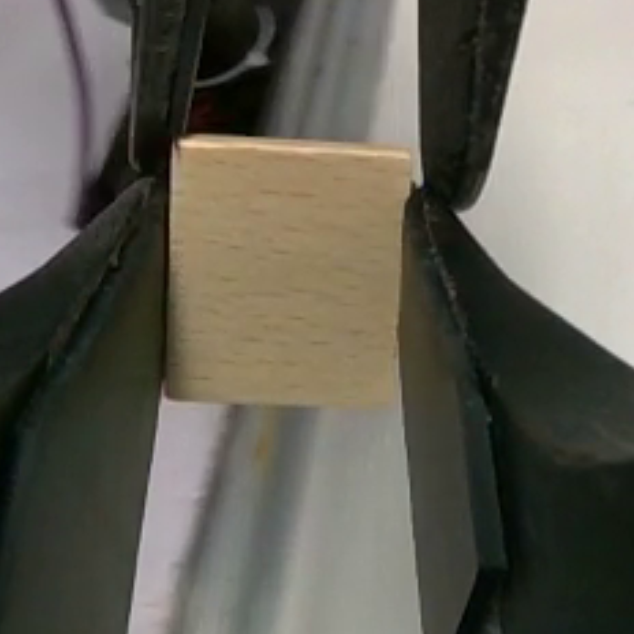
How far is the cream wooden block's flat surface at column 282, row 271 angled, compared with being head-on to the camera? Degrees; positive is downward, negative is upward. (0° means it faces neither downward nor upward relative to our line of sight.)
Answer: 16
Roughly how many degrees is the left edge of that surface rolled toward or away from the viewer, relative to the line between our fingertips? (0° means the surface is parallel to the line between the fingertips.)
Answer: 2 degrees toward.
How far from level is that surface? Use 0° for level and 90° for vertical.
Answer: 55 degrees.
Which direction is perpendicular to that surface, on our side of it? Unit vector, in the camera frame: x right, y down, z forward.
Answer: x=0.01, y=0.31, z=-0.95
